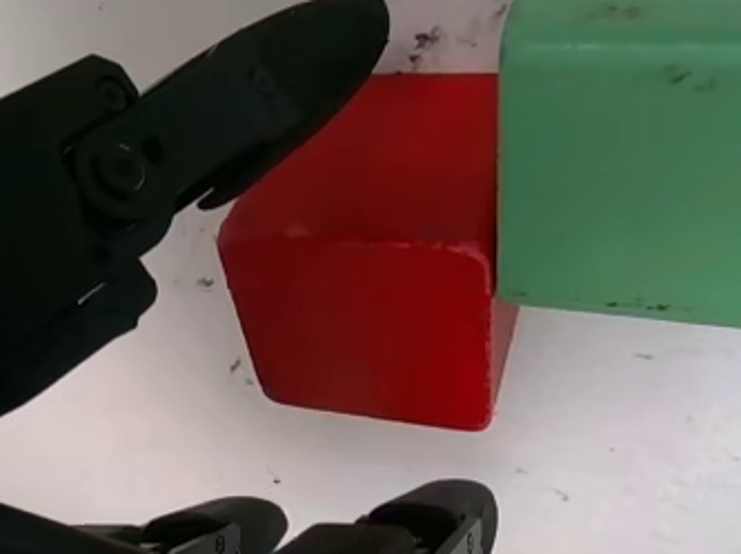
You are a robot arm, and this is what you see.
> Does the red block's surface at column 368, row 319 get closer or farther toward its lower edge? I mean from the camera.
Farther.
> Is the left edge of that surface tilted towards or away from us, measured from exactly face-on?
Away from us.
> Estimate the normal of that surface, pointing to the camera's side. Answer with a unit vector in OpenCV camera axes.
x=-0.26, y=0.64, z=-0.72
